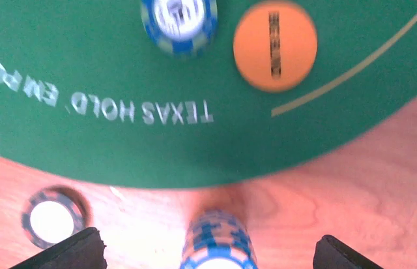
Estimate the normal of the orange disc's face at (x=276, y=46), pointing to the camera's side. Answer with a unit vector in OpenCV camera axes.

x=-0.01, y=0.05, z=-1.00

